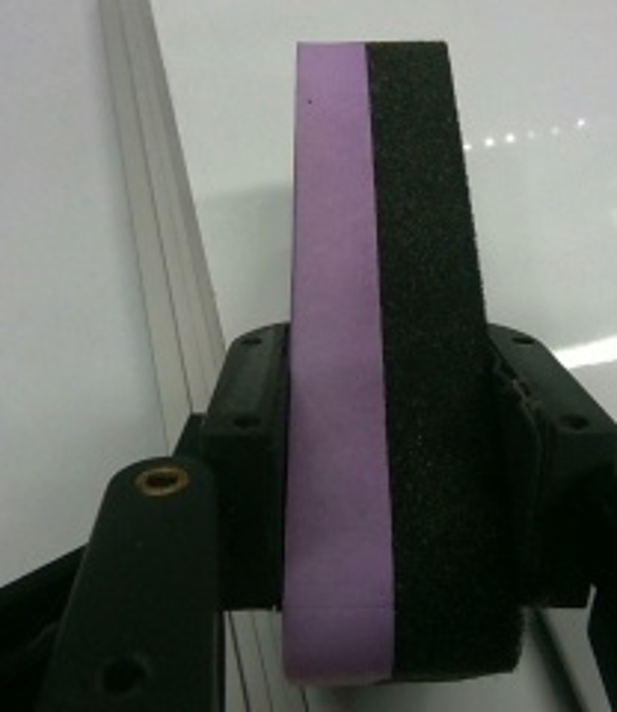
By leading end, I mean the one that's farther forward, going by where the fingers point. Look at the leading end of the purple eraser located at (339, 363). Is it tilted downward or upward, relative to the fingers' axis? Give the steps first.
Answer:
Ends: upper (335, 45); lower (342, 683)
Axis, lower to upper (right, down, forward): [0.01, -0.92, 0.39]
Fingers: [0.02, -0.30, 0.95]
Result: Upward.
